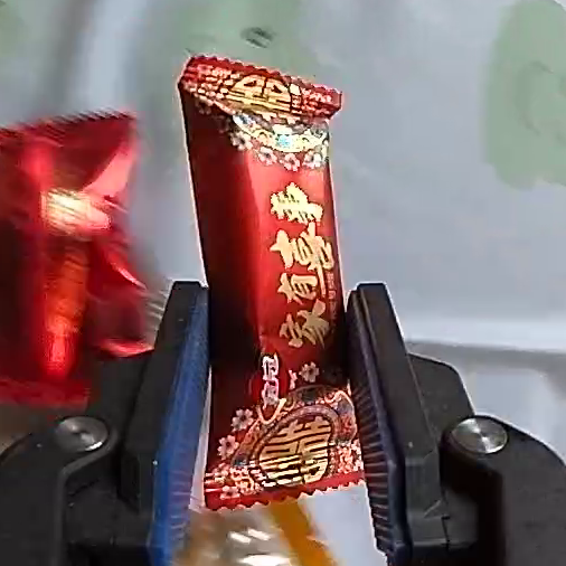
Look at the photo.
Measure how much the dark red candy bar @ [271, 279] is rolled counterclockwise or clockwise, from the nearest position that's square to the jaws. CCW by 7°
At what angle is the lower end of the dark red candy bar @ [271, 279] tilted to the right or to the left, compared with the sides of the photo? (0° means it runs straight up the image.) Right by 6°
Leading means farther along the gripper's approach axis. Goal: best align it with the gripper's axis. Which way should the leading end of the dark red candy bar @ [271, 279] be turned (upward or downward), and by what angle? Turn it down by 61°
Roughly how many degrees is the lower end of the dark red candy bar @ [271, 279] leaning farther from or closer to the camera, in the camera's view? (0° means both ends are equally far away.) Closer by 2°
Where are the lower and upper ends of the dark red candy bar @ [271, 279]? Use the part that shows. [295, 505] and [248, 52]
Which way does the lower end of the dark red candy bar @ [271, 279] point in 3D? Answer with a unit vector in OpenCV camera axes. x=0.10, y=0.99, z=-0.02
